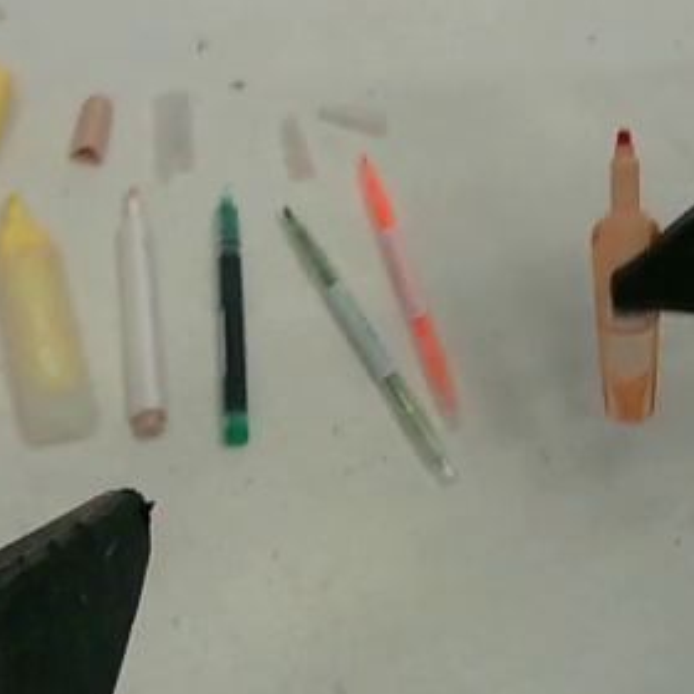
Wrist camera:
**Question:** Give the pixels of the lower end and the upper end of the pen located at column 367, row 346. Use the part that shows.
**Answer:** column 450, row 480 and column 283, row 209

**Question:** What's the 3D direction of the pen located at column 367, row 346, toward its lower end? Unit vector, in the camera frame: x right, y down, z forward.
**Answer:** x=0.50, y=0.83, z=-0.26

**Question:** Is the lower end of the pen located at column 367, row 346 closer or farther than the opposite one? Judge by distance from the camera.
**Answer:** closer

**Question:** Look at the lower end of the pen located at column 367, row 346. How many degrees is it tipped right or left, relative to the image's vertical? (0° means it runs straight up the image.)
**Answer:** 32° right

